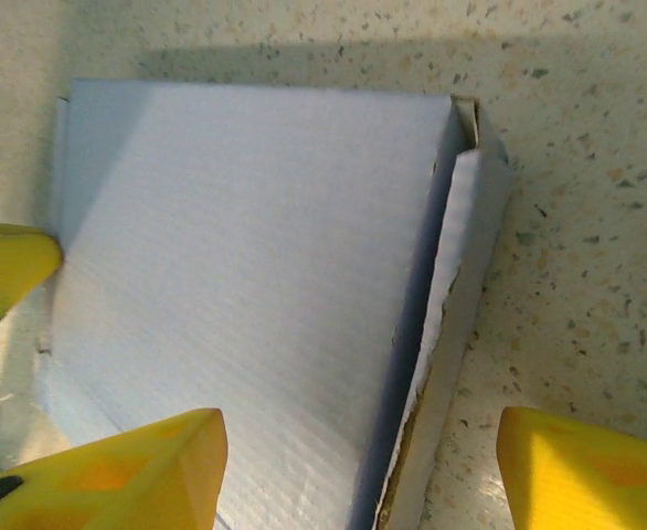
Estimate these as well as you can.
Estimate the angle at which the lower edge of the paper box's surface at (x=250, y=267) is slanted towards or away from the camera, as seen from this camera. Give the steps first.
Normal (right, down, forward): [-0.64, -0.01, -0.77]
Result: Towards the camera by 1 deg
